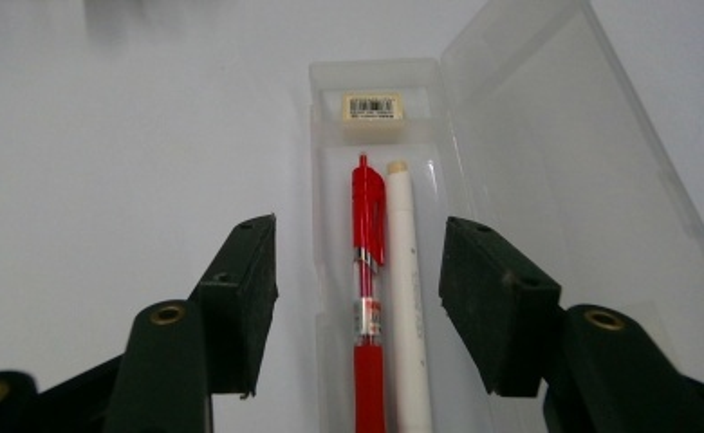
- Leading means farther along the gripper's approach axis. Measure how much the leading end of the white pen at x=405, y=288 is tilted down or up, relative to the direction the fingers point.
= 48 degrees up.
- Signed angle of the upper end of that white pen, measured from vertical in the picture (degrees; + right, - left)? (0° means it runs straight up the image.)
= -4
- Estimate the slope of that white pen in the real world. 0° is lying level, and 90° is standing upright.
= 1 degree.
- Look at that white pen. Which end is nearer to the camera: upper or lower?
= Lower.
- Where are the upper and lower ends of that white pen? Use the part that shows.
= x=395, y=161 and x=416, y=432
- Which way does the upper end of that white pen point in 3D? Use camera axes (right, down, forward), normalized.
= [-0.02, -0.91, 0.41]
